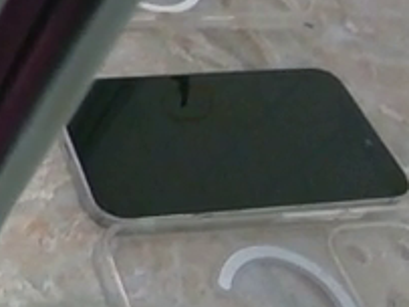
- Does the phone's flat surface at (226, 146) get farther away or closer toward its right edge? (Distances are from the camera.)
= farther away
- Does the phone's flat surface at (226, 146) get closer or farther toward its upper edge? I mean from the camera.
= farther
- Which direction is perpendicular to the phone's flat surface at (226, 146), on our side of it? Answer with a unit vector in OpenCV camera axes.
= x=0.47, y=-0.52, z=-0.71
